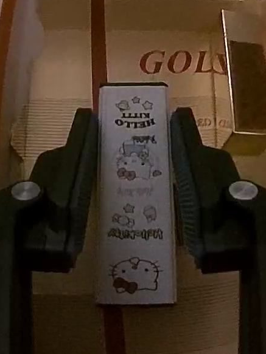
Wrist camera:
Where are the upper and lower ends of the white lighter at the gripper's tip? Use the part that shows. [130, 82] and [141, 306]
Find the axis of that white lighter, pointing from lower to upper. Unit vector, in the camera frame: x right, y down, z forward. [-0.04, -0.97, 0.23]
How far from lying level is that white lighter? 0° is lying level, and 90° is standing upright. 2 deg
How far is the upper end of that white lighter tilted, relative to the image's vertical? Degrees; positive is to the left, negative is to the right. 3
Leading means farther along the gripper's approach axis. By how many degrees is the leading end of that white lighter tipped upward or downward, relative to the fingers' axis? 38 deg up
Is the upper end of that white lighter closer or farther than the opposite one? farther
